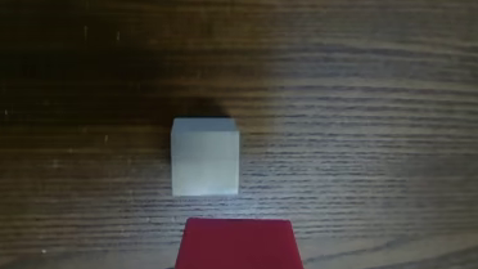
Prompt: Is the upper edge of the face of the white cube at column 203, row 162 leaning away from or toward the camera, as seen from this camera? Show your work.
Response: Normal (right, down, forward): x=0.11, y=0.25, z=-0.96
Result: toward

